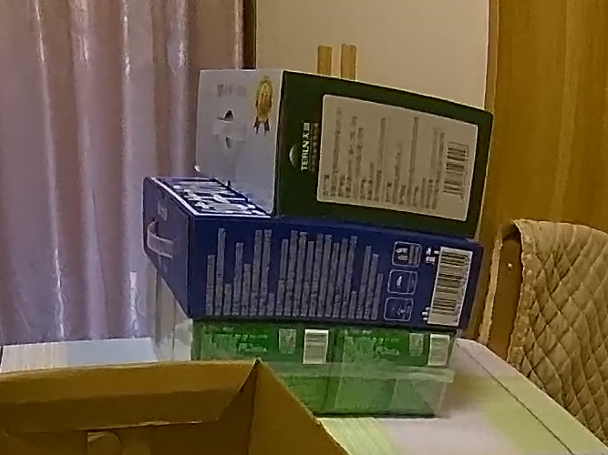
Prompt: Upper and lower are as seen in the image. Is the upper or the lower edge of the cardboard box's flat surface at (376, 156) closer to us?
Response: the upper edge

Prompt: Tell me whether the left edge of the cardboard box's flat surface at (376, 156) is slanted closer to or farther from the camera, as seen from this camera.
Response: closer to the camera

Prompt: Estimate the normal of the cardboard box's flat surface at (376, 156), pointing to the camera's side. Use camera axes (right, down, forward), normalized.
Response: x=0.36, y=0.23, z=-0.90

